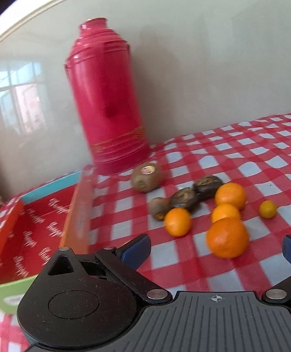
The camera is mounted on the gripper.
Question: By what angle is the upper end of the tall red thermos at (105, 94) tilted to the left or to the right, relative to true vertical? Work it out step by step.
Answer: Ends: upper (94, 18); lower (126, 170)
Axis, lower to upper (right, down, forward): (-0.27, -0.86, -0.43)
Up: (-0.30, -0.85, -0.43)
Result: 2 degrees right

